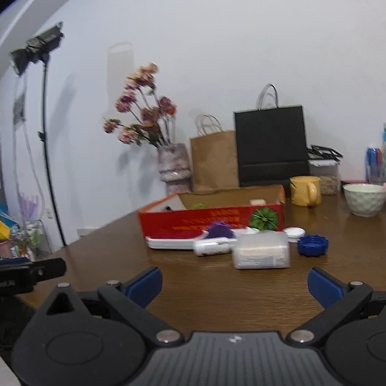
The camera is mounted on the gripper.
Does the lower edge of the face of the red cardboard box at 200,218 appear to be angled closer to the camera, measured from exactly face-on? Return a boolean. false
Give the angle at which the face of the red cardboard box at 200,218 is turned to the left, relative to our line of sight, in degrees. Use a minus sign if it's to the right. 19
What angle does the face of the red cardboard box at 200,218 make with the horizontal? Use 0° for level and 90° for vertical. 89°
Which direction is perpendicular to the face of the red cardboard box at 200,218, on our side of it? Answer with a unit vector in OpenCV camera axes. (-0.34, 0.18, -0.92)
